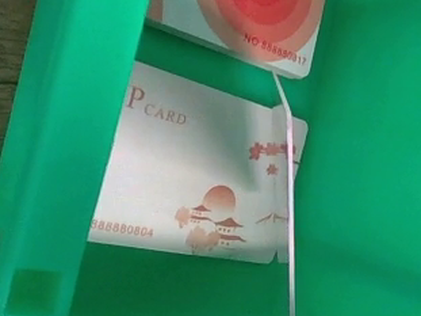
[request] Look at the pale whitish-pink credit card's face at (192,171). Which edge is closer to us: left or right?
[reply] The left edge
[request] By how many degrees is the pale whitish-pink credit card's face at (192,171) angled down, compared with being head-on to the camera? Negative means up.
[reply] 9
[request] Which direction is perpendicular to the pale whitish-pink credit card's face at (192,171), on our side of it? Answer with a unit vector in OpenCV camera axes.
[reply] x=0.49, y=0.11, z=-0.86
